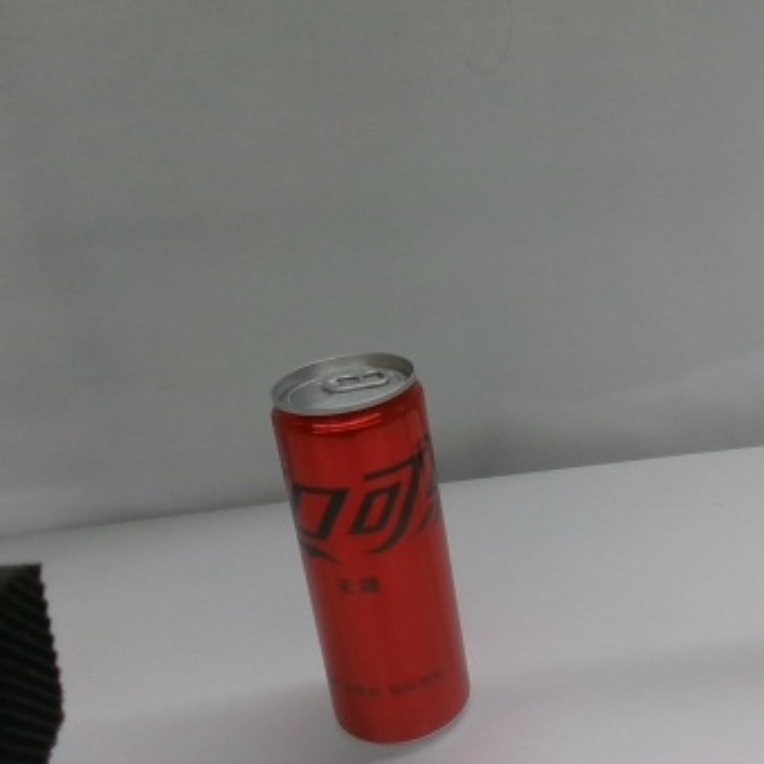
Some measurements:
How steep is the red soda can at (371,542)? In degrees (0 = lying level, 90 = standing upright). 89 degrees.
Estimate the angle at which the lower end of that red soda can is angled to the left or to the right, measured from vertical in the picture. To the right by 11 degrees.
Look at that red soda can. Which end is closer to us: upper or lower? The upper end.
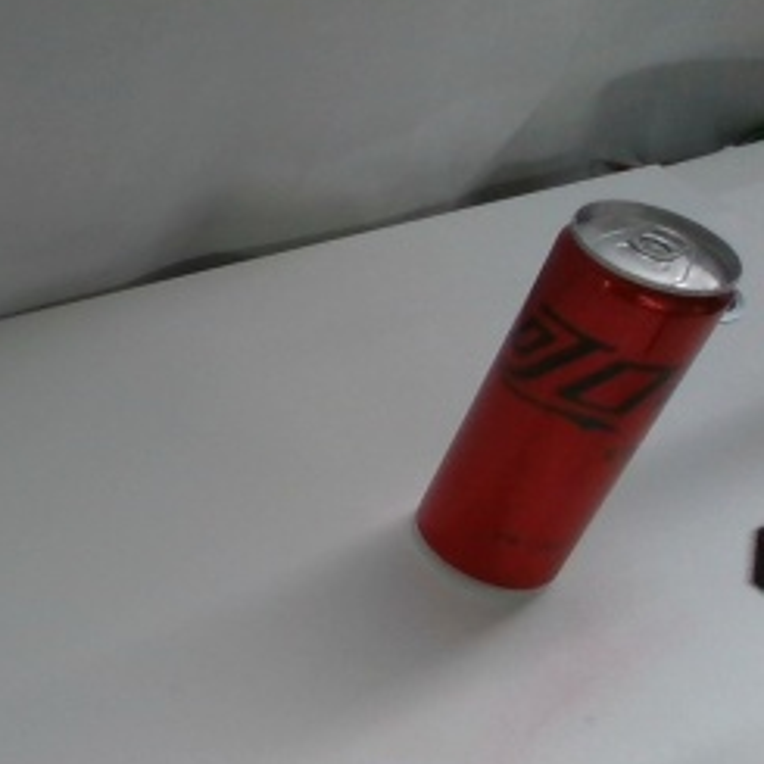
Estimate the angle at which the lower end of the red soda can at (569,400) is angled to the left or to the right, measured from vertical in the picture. To the left by 29 degrees.
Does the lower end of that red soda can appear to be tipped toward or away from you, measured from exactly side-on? Away from me.
